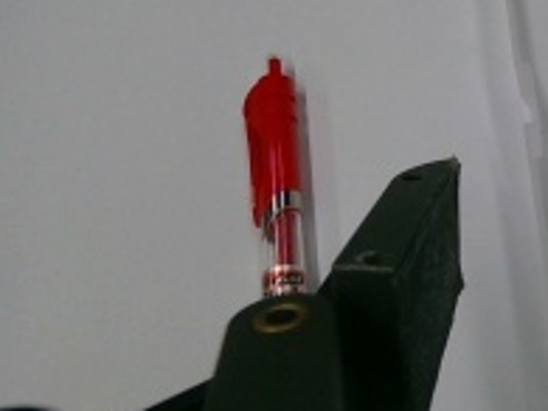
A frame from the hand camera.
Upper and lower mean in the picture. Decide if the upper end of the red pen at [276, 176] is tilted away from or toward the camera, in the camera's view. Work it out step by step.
Ends: upper [267, 57]; lower [285, 294]
Axis, lower to upper (right, down, forward): x=-0.07, y=-0.90, z=0.44
Result: Away.
